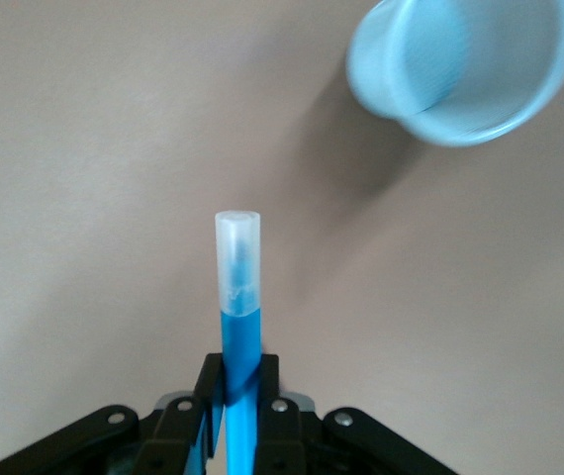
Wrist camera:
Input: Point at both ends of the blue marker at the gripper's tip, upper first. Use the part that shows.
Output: (236, 211) and (244, 474)
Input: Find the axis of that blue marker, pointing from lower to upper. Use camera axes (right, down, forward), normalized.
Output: (0.00, -0.97, -0.22)
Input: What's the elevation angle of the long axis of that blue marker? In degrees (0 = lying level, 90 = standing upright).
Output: 9°.
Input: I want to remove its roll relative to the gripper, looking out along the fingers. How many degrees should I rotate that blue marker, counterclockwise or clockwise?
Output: 0°.
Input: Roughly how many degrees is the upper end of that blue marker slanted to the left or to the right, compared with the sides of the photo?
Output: 2° to the left.
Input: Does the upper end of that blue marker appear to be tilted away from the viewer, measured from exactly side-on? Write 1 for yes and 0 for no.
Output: 0
